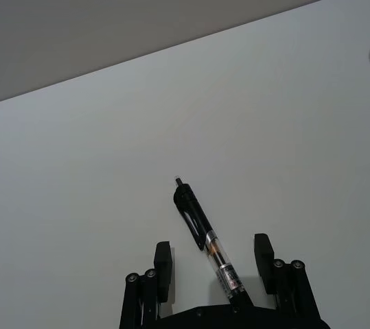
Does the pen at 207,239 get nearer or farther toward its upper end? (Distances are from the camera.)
farther
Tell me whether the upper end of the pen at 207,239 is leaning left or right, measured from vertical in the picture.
left
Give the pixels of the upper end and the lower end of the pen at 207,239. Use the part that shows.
172,178 and 246,309
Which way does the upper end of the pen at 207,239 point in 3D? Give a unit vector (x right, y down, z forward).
x=-0.46, y=-0.76, z=0.45
